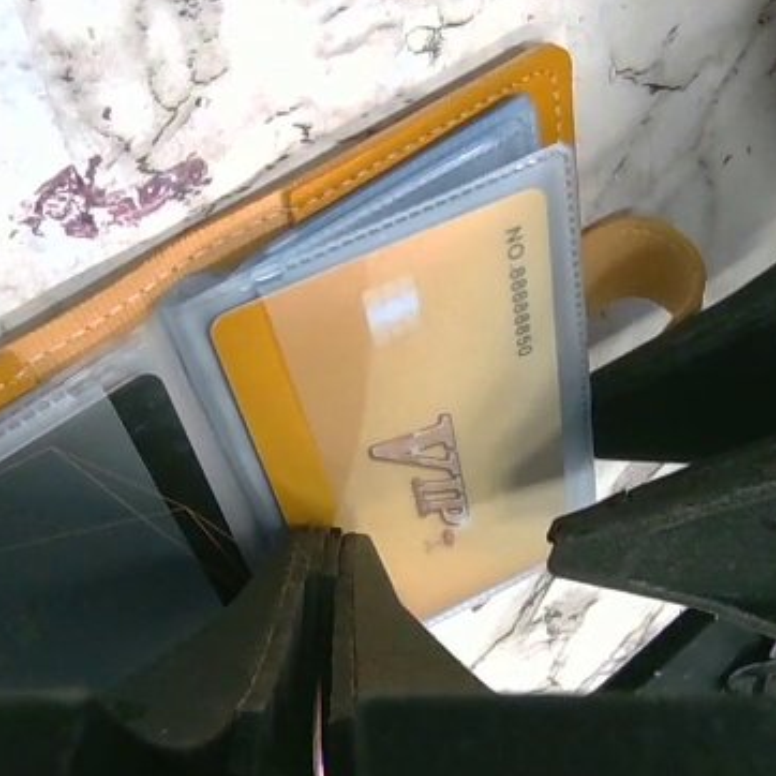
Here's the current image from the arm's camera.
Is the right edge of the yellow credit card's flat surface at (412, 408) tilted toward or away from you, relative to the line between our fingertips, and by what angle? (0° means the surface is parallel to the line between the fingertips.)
away by 23 degrees
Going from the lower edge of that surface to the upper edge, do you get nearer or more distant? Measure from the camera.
nearer
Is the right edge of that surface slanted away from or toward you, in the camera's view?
away
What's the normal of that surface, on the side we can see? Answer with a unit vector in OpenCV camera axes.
[0.42, 0.50, -0.76]
